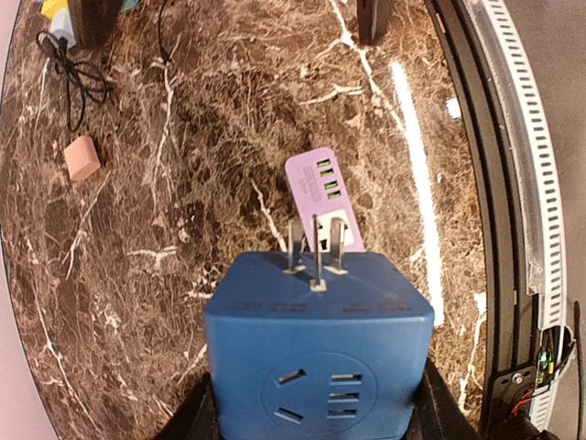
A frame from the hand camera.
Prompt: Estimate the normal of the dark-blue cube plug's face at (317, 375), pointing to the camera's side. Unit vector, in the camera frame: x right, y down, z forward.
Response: (-0.02, 0.14, -0.99)

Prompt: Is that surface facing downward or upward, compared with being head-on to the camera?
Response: Down.

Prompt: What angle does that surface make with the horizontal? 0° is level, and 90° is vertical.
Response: 8 degrees.

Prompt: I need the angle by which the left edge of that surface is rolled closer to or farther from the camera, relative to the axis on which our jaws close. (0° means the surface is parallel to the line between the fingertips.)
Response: 2 degrees farther.

